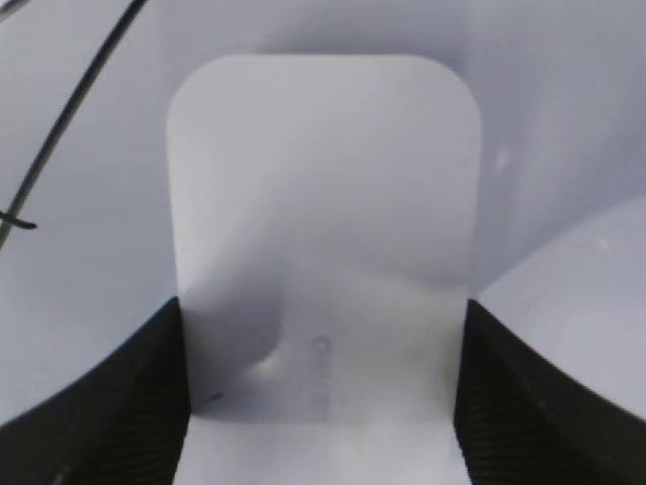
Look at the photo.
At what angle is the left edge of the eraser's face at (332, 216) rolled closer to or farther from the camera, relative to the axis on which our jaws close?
3 deg farther from the camera
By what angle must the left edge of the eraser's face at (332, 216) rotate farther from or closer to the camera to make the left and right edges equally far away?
0 deg
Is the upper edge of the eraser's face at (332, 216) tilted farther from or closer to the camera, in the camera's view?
Closer to the camera
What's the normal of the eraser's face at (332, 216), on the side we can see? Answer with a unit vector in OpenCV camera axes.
(-0.02, 0.29, -0.96)
